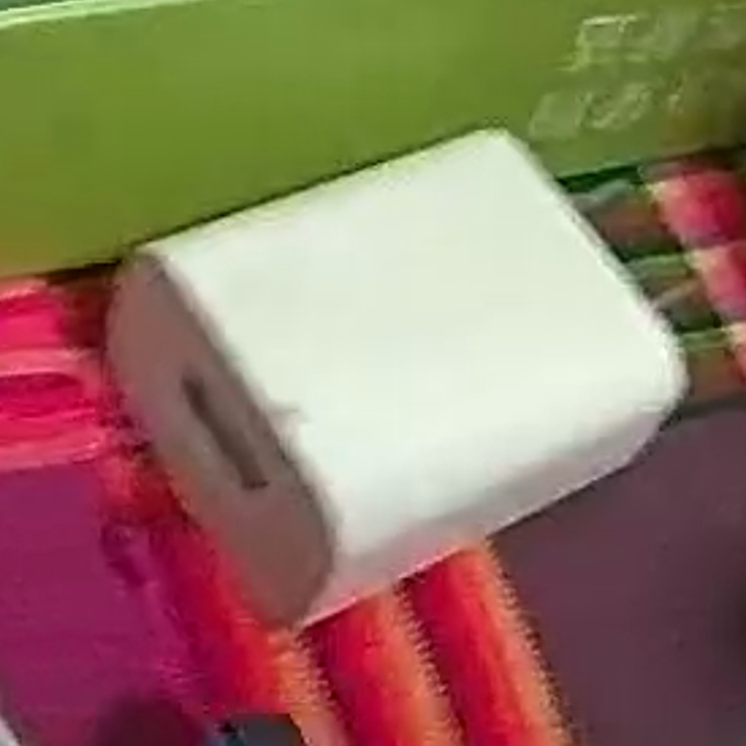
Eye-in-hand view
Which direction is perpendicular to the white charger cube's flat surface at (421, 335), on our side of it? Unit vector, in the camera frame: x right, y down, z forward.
x=0.32, y=-0.53, z=-0.79

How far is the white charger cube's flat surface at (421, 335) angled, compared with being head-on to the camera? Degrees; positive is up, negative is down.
36

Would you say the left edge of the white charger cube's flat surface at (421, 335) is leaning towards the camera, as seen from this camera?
Yep.

